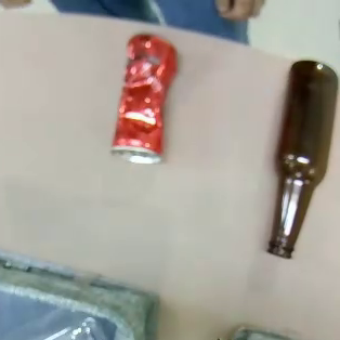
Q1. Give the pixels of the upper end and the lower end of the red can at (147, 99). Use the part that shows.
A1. (154, 35) and (138, 162)

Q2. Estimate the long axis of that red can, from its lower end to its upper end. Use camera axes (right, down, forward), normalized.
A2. x=0.13, y=-0.97, z=0.21

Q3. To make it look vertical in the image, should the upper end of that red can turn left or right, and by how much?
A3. turn it 7 degrees left

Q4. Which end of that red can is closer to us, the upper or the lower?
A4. lower

